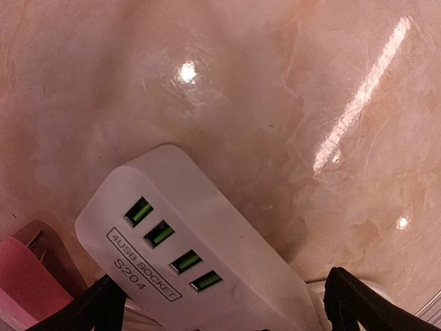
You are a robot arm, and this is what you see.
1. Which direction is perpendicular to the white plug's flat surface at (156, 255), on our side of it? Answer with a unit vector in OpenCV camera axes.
(-0.10, 0.20, -0.97)
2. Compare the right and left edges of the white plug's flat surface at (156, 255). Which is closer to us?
the right edge
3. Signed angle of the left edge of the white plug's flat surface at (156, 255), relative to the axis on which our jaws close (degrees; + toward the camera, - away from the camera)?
-6
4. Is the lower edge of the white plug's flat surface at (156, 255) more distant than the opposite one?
yes
